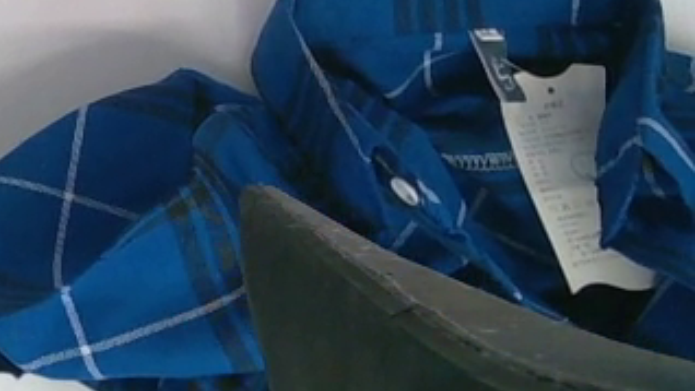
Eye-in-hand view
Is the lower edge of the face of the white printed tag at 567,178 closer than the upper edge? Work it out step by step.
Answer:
Normal (right, down, forward): (0.26, -0.23, -0.94)
Result: yes
